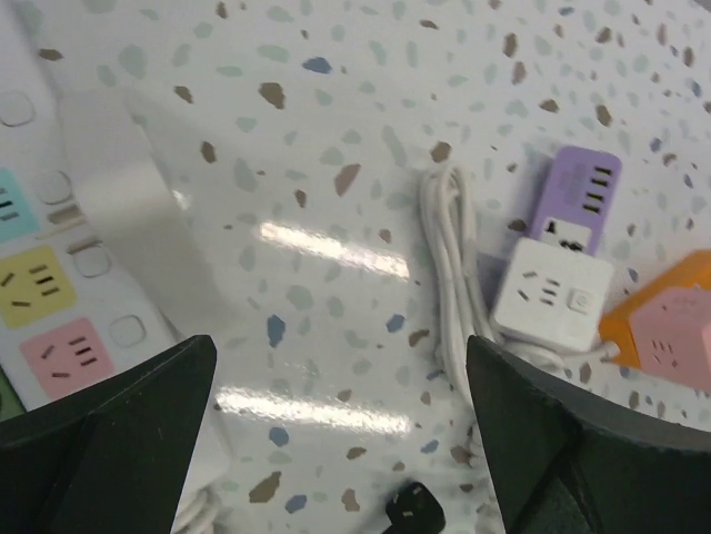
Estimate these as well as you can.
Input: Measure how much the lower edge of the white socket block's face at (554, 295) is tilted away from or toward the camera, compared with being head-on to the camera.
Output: Toward by 7°
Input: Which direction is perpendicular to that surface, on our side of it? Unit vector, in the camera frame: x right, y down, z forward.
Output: (-0.17, -0.17, -0.97)
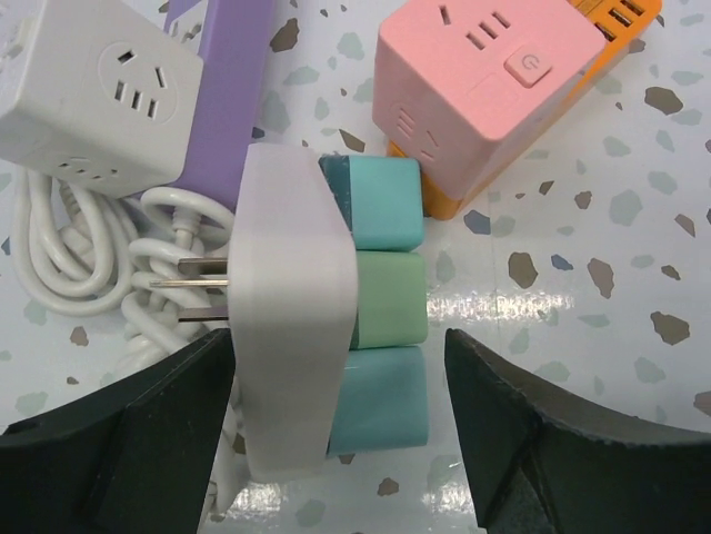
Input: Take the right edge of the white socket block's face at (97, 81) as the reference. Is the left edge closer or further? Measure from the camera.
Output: Closer
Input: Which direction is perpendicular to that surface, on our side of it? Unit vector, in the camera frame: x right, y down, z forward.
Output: (0.80, -0.03, -0.59)
